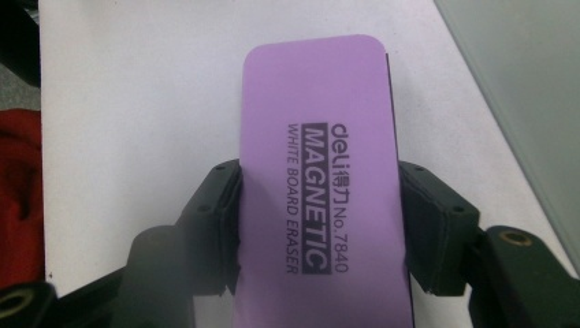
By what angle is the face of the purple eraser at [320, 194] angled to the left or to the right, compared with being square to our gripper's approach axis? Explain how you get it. Normal (right, down, forward): (-0.17, -0.25, -0.95)
Fingers: (-0.01, -0.31, 0.95)
Result: 12 degrees to the left.
